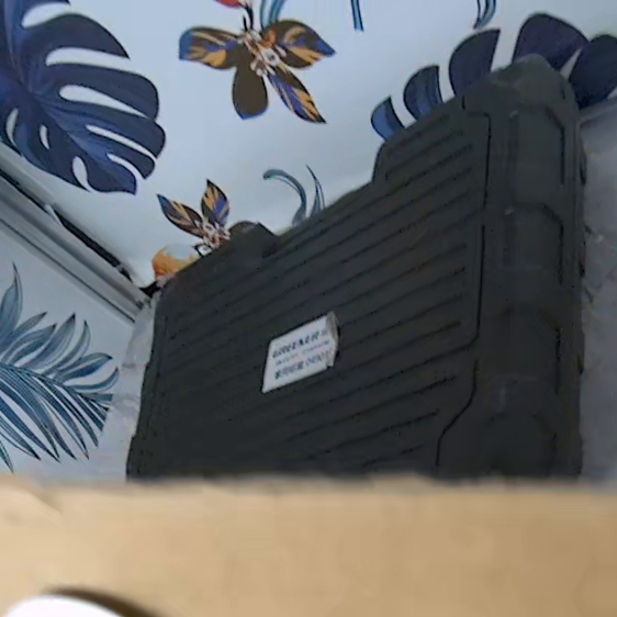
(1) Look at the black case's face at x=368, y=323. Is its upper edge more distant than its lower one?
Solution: yep
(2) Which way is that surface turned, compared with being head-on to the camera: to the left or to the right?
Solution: left
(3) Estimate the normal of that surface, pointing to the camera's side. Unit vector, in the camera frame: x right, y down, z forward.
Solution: (-0.64, -0.55, -0.54)
